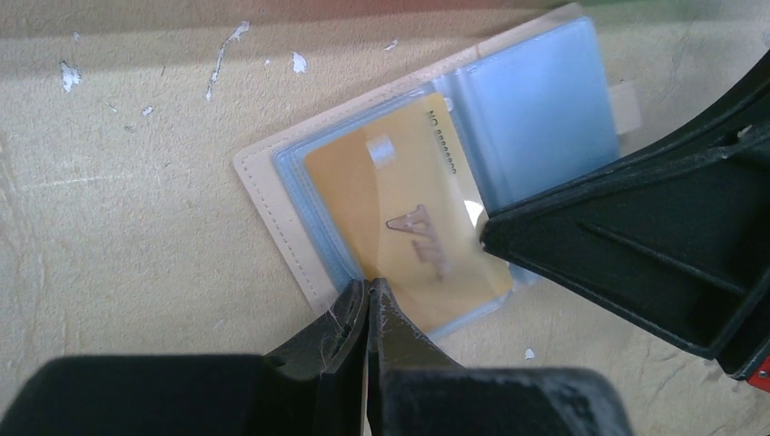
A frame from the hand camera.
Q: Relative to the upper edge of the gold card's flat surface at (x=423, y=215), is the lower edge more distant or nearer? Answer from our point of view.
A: more distant
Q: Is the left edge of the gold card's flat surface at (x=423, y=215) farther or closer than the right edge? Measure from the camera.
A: closer
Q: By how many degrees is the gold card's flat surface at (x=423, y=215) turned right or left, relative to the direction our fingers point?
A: 10° right
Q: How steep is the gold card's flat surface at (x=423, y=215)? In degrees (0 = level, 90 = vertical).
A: 10°
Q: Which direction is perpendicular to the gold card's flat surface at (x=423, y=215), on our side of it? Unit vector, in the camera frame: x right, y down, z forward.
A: [0.14, 0.18, -0.97]
